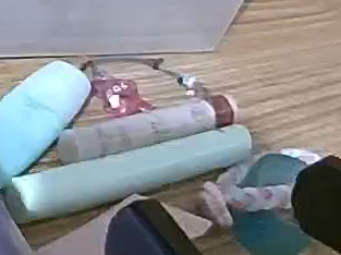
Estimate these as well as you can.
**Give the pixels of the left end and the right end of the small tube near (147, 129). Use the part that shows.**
(56, 149) and (236, 106)

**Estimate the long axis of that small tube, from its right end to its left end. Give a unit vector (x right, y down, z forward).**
(-0.75, 0.17, -0.64)

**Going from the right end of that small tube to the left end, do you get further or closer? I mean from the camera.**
closer

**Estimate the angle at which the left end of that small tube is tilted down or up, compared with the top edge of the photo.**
down by 13°

